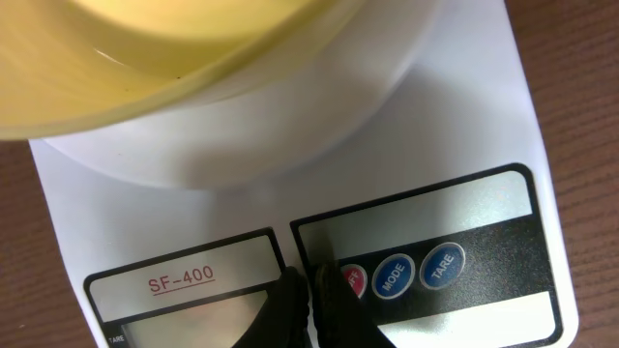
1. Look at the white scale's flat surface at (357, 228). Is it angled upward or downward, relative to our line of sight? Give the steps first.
Normal (right, down, forward): (-0.11, 0.13, -0.99)
Result: Downward.
